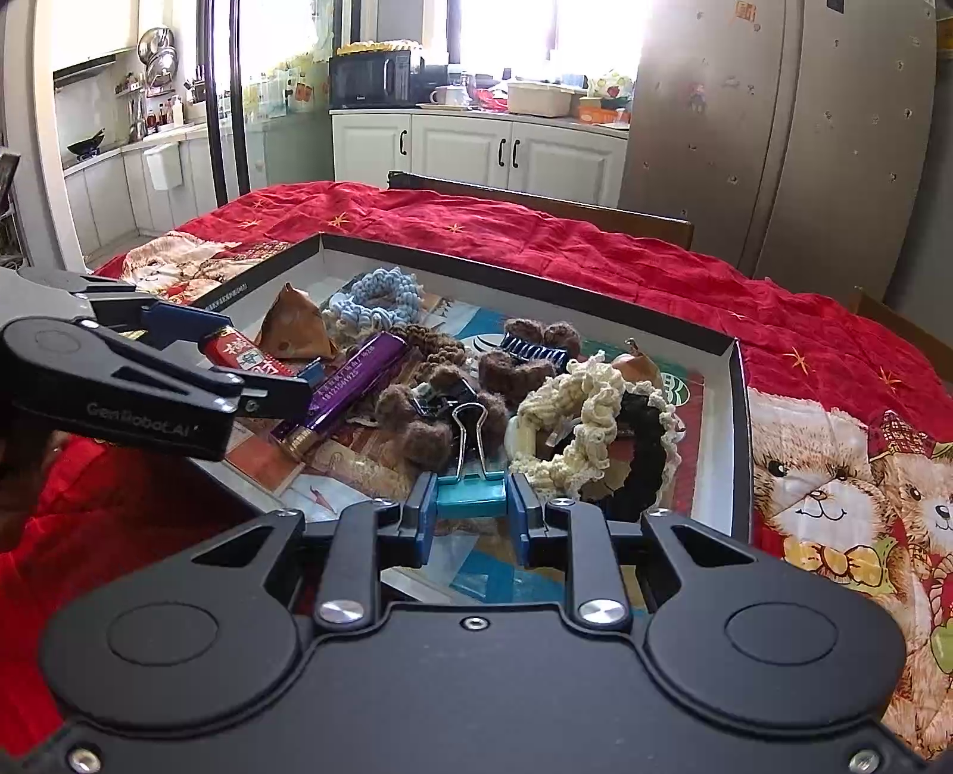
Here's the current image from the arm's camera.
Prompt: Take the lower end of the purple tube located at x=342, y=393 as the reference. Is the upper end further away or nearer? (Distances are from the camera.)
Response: further away

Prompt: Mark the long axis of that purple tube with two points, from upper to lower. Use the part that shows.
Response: x=399, y=336 and x=287, y=451

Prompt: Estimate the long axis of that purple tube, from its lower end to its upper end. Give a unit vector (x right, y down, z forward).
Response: (0.55, -0.67, 0.49)

